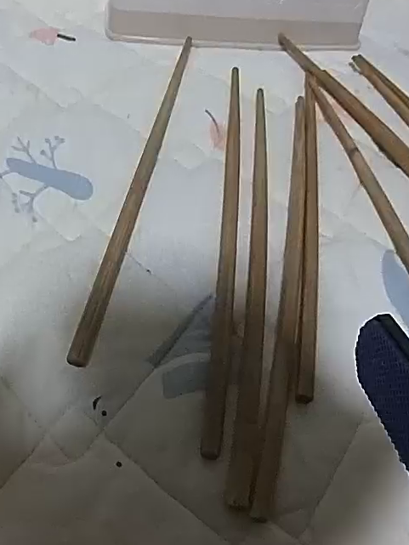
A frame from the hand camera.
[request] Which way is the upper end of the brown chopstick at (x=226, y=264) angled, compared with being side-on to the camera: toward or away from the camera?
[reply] away from the camera
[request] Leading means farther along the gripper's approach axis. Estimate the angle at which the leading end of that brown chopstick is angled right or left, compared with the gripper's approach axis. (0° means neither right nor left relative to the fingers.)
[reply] 10 degrees right
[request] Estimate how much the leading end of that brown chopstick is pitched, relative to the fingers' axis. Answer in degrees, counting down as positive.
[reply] -29
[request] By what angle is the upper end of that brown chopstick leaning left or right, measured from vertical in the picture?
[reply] 4 degrees right
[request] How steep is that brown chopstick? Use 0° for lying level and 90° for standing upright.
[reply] 0 degrees
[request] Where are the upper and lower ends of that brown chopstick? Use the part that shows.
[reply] (x=235, y=68) and (x=210, y=458)
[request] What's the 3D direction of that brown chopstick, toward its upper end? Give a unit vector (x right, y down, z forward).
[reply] [0.08, -0.81, 0.58]
